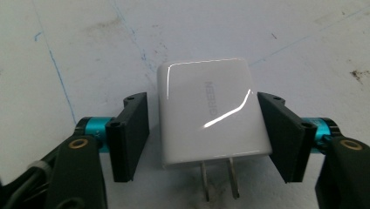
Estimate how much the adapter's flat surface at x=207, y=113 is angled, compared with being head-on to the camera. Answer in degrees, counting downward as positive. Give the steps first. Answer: Normal (right, down, forward): [0.04, -0.38, -0.93]
Result: -20
